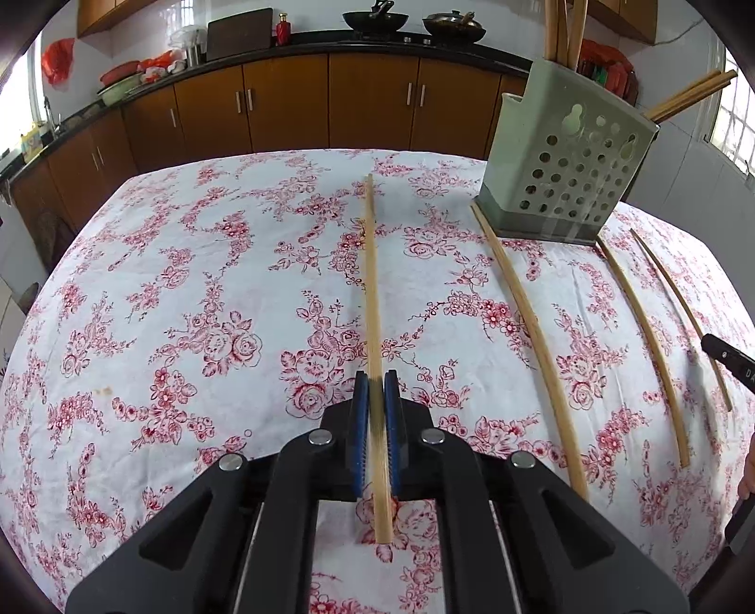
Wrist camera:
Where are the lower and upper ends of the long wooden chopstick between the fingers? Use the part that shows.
column 382, row 544 and column 367, row 173
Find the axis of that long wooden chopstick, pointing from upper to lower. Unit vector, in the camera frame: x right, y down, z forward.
(0.04, 0.80, -0.59)
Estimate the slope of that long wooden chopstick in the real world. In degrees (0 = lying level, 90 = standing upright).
1 degree
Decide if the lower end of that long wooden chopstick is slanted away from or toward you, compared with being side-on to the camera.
toward me
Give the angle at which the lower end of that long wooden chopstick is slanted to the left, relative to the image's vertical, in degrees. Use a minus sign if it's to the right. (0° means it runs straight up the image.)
-2
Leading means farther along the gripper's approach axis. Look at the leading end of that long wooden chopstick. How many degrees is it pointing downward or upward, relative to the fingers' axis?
38 degrees upward
